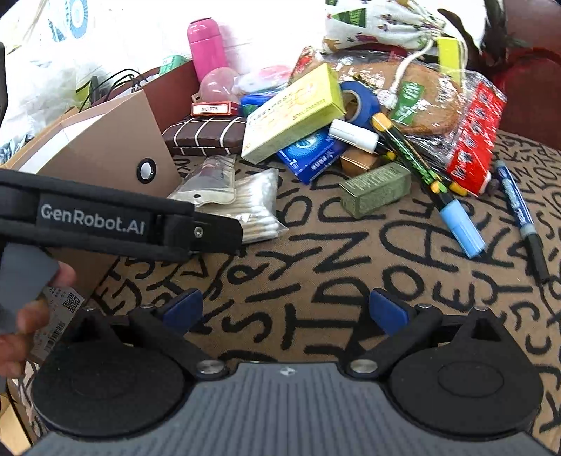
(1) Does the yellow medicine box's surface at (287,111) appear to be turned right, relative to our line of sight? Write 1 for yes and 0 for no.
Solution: 0
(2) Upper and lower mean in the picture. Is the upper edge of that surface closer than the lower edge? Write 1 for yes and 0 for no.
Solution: 0
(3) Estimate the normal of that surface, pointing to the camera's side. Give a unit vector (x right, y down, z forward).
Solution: x=-0.69, y=-0.28, z=-0.66
